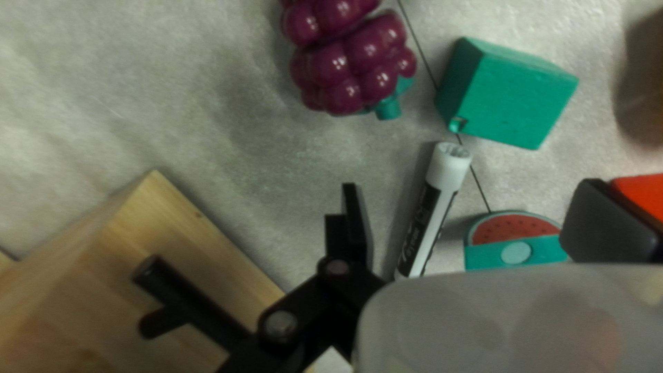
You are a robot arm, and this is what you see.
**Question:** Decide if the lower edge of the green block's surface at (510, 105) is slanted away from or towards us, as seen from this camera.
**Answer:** away

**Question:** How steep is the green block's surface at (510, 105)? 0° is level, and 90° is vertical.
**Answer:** 1 deg

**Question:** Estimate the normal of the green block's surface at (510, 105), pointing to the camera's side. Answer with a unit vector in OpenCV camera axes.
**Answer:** (-0.03, 0.53, -0.85)

